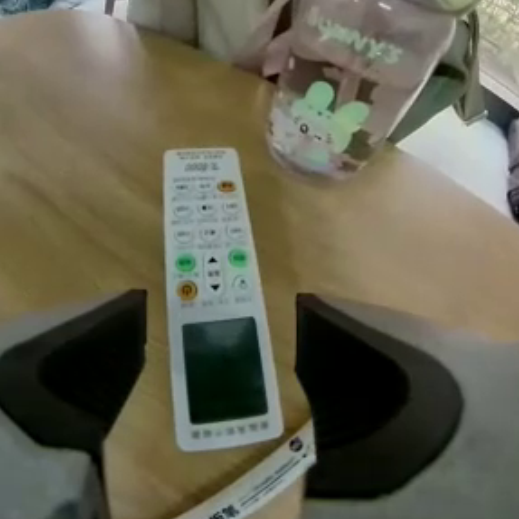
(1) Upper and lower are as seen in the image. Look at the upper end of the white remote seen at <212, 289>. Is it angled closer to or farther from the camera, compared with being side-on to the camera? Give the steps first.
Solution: Ends: upper <200, 148>; lower <228, 447>
Axis, lower to upper (right, down, forward): (-0.16, -0.97, 0.21)
Result: farther
